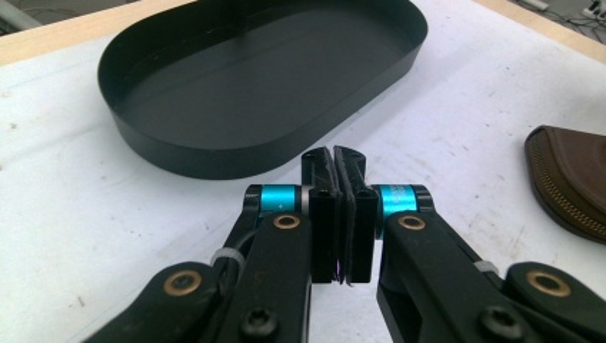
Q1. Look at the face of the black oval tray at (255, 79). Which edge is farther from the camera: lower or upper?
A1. Upper

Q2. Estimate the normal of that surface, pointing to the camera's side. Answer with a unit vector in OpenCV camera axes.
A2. x=0.14, y=-0.58, z=-0.80

